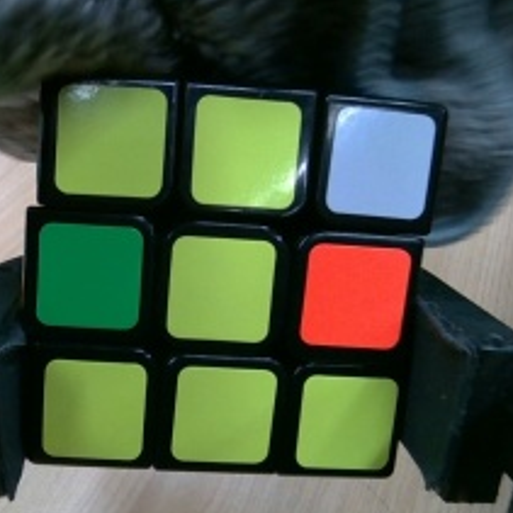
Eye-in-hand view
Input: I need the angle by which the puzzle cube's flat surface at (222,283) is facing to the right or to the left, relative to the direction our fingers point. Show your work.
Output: Normal (right, down, forward): (0.22, 0.10, -0.97)
Fingers: (-0.19, -0.26, 0.95)
Result: To the right by 1°.
